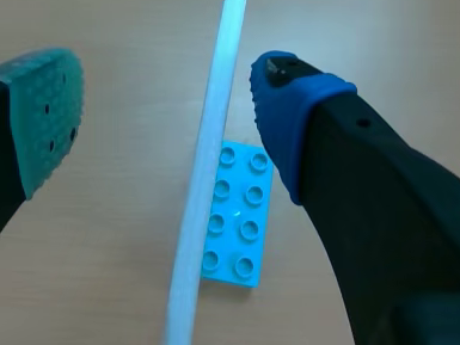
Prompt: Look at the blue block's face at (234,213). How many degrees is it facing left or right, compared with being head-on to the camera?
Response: Right by 5 degrees.

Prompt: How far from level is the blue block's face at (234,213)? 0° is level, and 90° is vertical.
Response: 3 degrees.

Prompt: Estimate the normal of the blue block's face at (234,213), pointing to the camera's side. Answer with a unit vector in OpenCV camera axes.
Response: (0.07, -0.12, -0.99)

